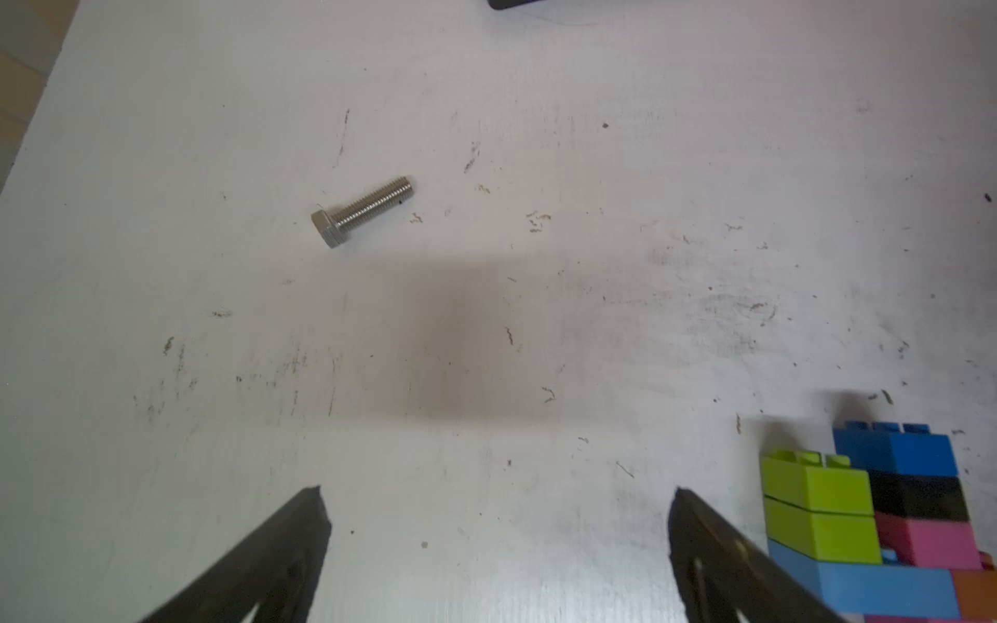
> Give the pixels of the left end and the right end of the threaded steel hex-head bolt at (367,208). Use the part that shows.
(320,235) and (412,182)
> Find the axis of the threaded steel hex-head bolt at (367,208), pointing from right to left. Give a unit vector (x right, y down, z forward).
x=-0.82, y=0.54, z=-0.21
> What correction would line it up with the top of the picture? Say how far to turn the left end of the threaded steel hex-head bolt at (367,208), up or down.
Turn it 30 degrees up
